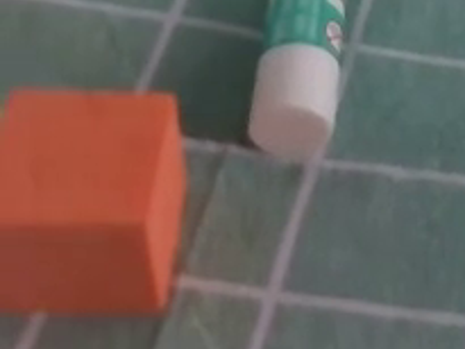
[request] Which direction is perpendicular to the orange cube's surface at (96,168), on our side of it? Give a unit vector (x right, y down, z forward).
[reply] (-0.04, -0.57, -0.82)
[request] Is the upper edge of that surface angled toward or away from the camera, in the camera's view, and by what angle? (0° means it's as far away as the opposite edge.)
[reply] away by 35°
